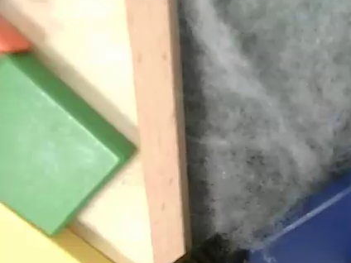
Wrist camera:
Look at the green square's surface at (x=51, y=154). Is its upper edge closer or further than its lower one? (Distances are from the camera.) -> closer
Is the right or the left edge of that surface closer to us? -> right
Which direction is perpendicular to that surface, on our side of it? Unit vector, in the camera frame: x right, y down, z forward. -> x=-0.21, y=0.29, z=-0.93
